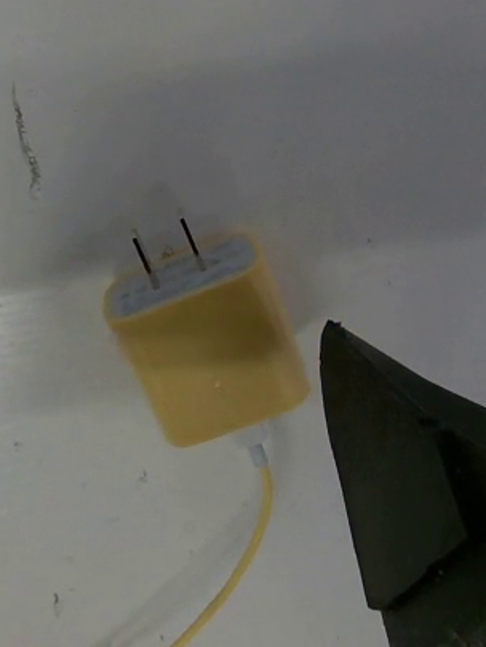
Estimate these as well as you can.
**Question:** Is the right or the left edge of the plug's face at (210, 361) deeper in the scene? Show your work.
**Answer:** Normal (right, down, forward): [0.17, 0.48, -0.86]
Result: the right edge

